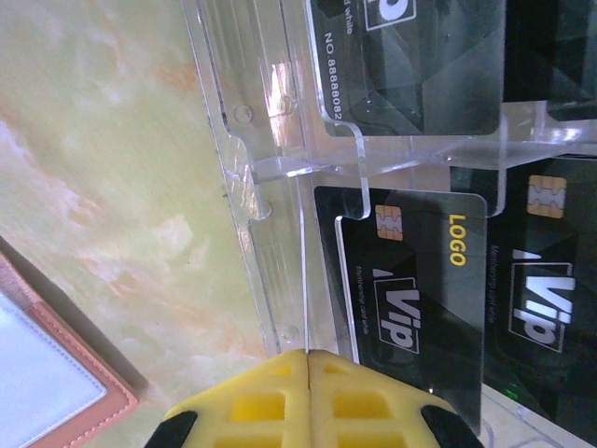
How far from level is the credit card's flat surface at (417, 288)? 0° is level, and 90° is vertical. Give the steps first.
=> Normal (right, down, forward): (-0.60, 0.36, -0.72)
Up: (0.33, 0.29, -0.90)
Result: 56 degrees
